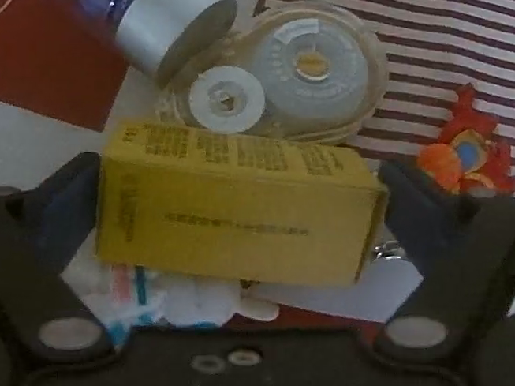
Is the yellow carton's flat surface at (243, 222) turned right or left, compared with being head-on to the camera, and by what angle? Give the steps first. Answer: Normal (right, down, forward): [0.08, 0.46, -0.88]
Result: 4 degrees right
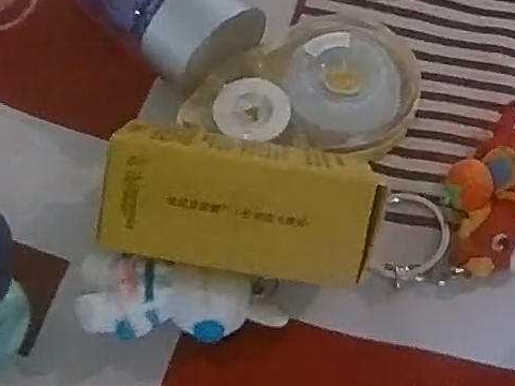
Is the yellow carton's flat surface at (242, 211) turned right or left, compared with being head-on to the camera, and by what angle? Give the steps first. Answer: Normal (right, down, forward): [0.00, 0.20, -0.98]
Result: 1 degree left
